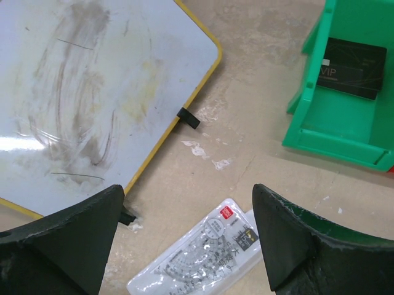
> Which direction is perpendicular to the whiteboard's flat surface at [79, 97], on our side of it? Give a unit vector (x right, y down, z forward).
x=0.39, y=0.15, z=-0.91
